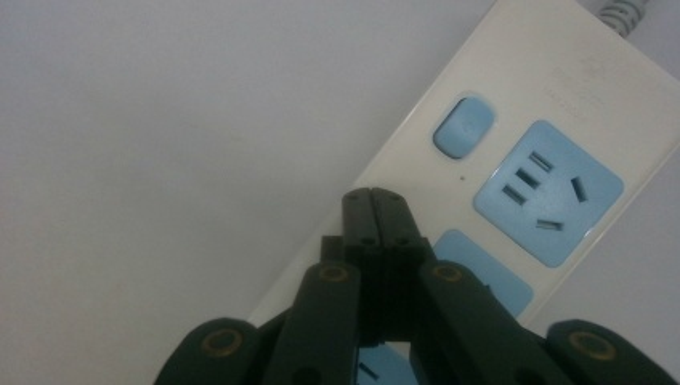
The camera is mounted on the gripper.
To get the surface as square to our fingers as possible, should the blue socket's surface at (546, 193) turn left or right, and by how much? turn it right by 3 deg
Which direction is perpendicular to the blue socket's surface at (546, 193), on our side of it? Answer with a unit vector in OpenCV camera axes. x=-0.05, y=0.04, z=-1.00
